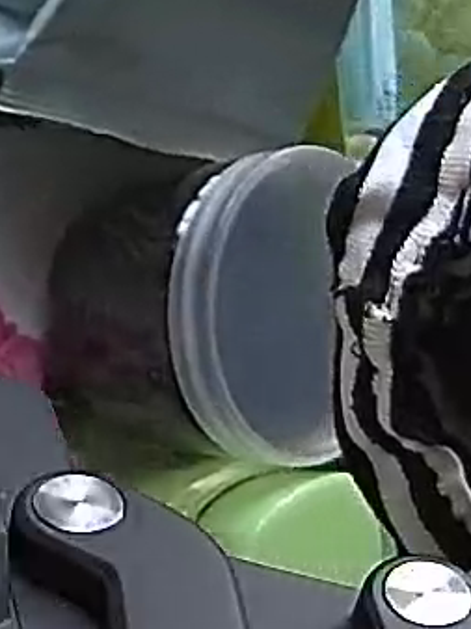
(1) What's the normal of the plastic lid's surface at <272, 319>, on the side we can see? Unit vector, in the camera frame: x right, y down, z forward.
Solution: (0.76, 0.01, -0.65)
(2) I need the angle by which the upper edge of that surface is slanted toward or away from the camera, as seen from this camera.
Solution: 1 deg toward
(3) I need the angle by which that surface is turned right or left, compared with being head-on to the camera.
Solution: 51 deg right
